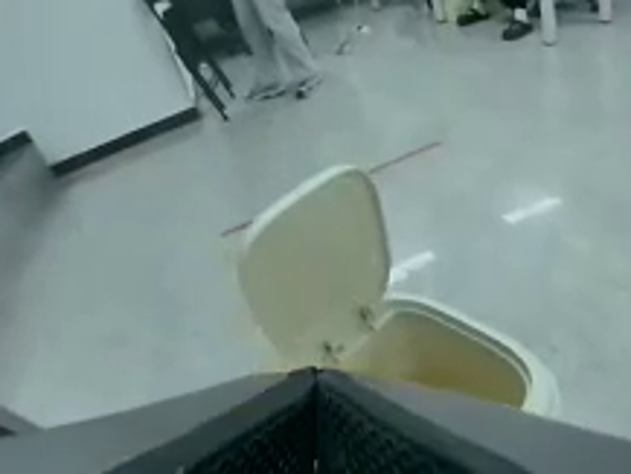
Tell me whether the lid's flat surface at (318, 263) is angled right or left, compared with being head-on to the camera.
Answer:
right
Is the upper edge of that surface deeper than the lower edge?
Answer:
no
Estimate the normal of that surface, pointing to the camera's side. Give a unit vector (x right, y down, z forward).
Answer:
[0.60, 0.42, -0.68]
